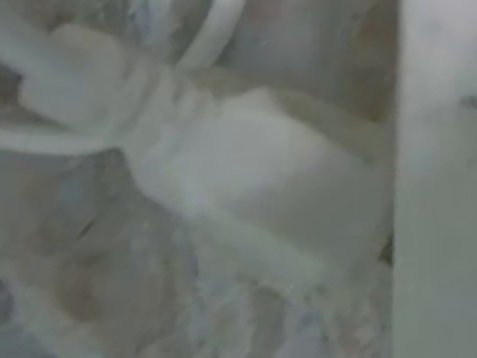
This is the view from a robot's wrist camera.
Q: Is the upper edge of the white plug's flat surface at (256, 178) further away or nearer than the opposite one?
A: Nearer
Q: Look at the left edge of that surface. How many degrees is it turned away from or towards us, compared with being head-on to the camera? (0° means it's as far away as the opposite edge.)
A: Away by 34 degrees
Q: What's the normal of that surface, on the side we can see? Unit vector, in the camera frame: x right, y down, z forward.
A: x=-0.54, y=0.32, z=-0.77
